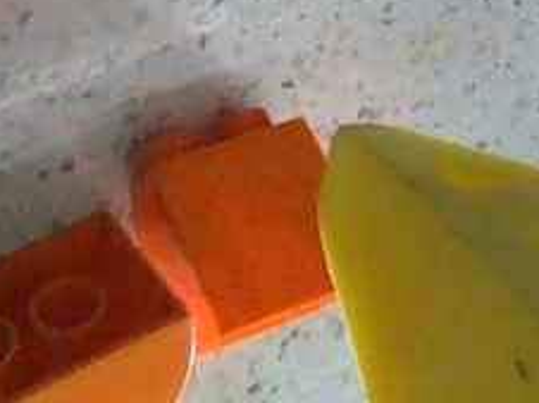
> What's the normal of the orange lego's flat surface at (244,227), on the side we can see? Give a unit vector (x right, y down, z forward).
x=0.31, y=-0.31, z=-0.90
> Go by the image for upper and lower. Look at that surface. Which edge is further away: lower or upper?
upper
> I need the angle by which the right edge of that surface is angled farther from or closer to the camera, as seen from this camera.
17 degrees farther
